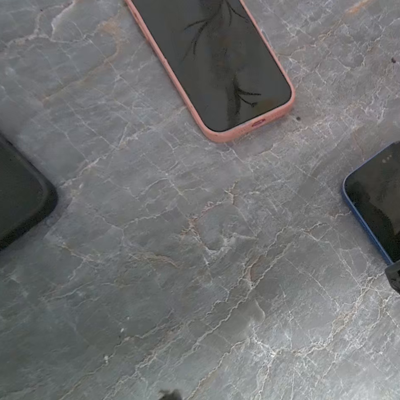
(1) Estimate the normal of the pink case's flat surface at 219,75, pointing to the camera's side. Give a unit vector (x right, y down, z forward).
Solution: [-0.13, -0.34, -0.93]
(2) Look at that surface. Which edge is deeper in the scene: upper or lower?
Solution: the upper edge
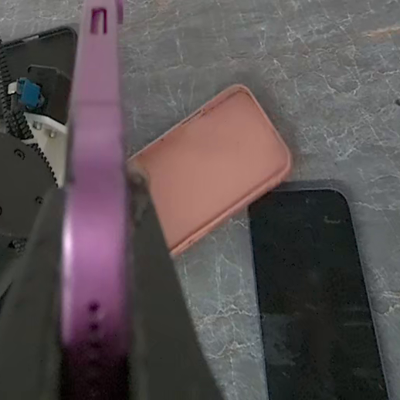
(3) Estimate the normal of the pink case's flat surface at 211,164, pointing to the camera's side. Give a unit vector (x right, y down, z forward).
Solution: [-0.22, -0.20, -0.95]
